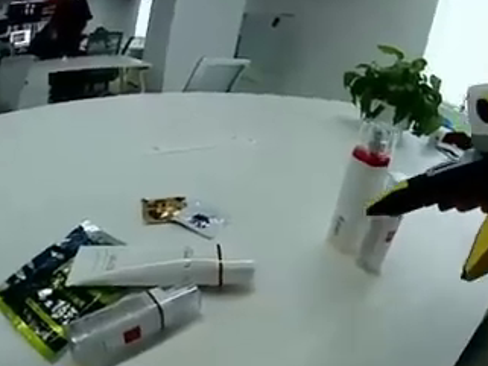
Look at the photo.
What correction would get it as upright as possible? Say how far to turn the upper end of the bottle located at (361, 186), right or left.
turn it 2° left
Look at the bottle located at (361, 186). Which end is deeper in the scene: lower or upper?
the lower end
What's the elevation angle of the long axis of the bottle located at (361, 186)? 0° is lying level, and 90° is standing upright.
85°
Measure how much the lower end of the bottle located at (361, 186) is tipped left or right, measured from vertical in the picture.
20° left
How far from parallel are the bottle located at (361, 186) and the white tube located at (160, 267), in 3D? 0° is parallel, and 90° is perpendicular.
82°
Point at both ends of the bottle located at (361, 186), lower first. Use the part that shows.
(337, 250) and (384, 123)
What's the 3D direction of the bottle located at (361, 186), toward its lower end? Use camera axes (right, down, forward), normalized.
(-0.19, 0.91, 0.36)
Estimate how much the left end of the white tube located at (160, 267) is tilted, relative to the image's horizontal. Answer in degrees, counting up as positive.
0
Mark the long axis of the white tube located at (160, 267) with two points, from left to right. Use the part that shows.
(67, 265) and (254, 266)
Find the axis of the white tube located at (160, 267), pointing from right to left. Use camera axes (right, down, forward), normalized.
(-0.99, -0.03, -0.10)
